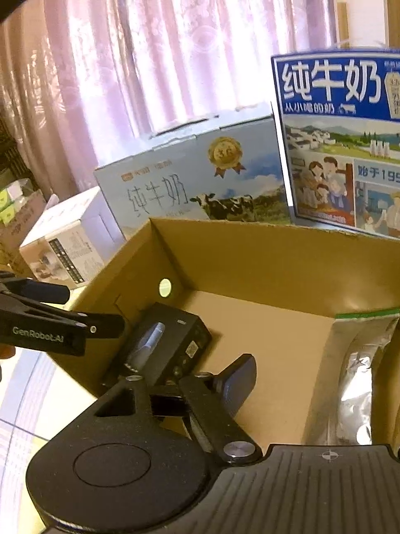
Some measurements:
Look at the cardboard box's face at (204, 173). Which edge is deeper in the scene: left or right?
Left

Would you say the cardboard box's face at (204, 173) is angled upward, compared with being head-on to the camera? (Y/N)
N

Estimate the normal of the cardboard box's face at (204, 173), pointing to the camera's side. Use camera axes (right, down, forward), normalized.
(-0.11, 0.65, -0.75)

